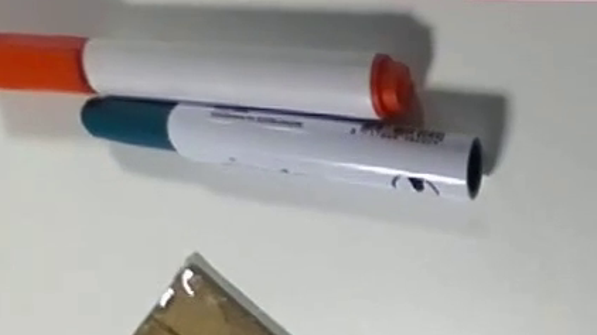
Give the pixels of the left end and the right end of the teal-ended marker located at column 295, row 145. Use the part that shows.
column 81, row 116 and column 483, row 171

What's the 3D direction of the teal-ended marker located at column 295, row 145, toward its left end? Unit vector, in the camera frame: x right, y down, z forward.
(-0.89, -0.08, 0.46)

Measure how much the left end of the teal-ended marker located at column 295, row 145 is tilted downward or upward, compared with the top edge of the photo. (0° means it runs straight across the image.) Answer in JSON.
{"direction": "up", "degrees": 8}

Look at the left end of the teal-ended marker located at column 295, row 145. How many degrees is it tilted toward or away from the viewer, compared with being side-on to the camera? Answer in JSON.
{"direction": "away", "degrees": 28}

